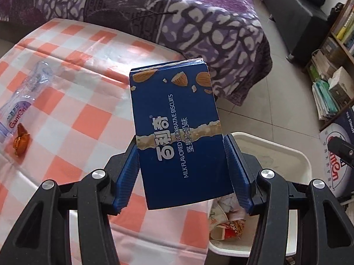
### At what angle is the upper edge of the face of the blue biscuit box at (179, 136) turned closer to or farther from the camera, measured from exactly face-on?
2 degrees farther

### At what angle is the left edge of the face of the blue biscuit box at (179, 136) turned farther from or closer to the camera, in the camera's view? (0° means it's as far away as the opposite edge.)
1 degree closer

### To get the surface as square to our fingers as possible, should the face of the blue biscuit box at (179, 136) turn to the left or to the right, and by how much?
turn it 2 degrees left

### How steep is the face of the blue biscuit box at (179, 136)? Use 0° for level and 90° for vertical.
23 degrees

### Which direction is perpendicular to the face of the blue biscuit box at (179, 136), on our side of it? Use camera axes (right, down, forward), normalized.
(0.01, -0.06, -1.00)

